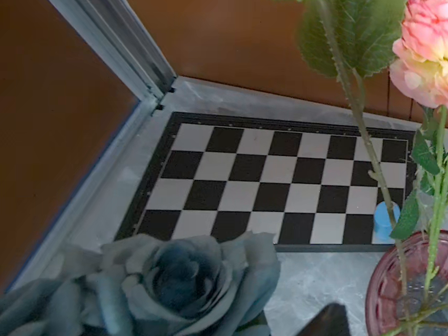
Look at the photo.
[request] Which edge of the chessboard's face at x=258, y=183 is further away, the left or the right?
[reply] The left edge.
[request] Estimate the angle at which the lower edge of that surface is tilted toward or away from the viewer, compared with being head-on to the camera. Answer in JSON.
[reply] {"direction": "toward", "degrees": 24}
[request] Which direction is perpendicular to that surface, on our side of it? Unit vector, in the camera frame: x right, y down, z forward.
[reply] x=-0.30, y=-0.44, z=-0.85
